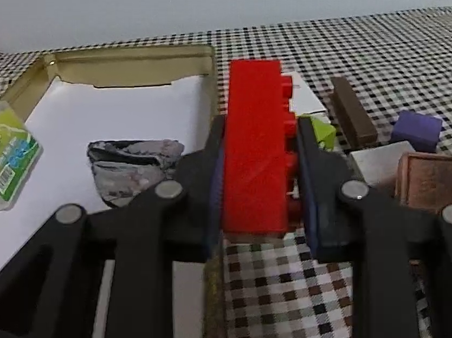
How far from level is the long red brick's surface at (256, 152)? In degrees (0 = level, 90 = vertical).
28 degrees
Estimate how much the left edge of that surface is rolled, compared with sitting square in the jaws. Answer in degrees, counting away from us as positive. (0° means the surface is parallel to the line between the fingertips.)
1
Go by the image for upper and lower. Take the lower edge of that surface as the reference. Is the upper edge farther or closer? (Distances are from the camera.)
farther
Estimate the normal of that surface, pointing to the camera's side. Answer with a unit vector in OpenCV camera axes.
[-0.11, -0.30, -0.95]
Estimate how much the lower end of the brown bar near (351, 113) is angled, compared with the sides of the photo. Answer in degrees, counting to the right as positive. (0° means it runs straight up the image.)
25
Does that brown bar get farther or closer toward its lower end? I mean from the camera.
closer
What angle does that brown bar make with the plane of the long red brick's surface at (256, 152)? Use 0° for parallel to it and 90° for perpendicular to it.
26 degrees
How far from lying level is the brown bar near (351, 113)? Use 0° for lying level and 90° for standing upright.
3 degrees
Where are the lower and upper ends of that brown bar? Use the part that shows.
(368, 150) and (333, 77)
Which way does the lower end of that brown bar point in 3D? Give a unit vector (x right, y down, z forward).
[-0.02, 0.73, -0.68]
